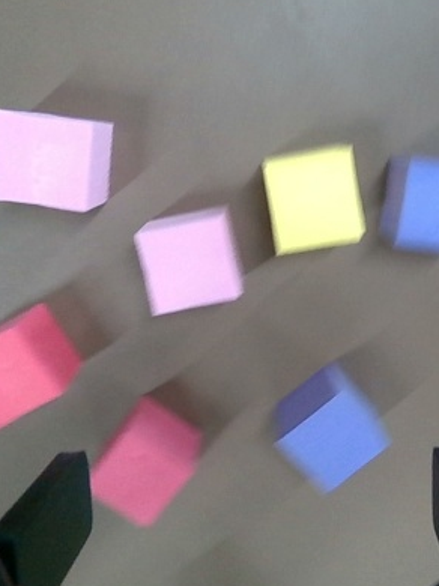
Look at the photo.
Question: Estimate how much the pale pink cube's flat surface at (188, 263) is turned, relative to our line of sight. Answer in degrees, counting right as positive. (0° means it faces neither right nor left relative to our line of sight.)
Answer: -6

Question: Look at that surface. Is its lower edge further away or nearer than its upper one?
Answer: further away

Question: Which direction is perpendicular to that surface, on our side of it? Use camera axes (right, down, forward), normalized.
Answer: (-0.05, 0.28, -0.96)

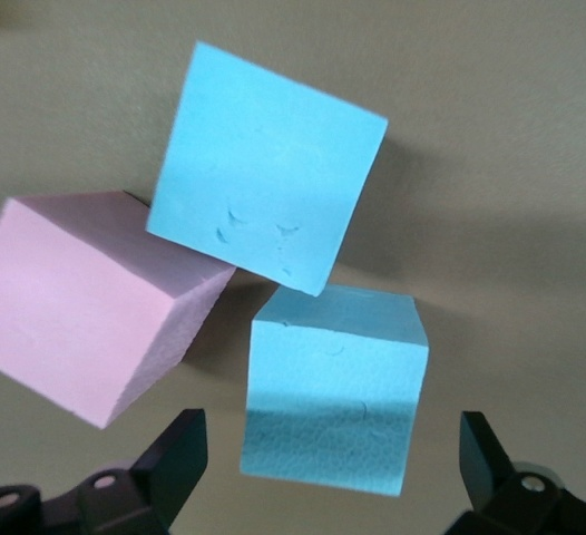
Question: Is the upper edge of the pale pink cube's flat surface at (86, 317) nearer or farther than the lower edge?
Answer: nearer

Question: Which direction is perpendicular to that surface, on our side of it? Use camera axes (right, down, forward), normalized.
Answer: (-0.18, 0.22, -0.96)

